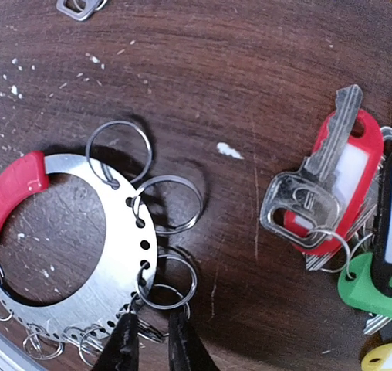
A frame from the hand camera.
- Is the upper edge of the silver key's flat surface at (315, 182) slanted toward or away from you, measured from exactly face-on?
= toward me
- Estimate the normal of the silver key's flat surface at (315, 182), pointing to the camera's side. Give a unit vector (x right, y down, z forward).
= x=-0.31, y=0.16, z=-0.94
